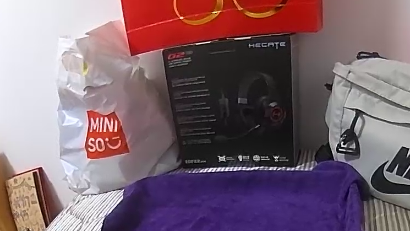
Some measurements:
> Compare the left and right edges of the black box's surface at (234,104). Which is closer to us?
Right
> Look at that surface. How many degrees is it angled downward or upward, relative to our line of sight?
Down by 16 deg
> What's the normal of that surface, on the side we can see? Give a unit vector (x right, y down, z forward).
[-0.33, 0.30, -0.89]
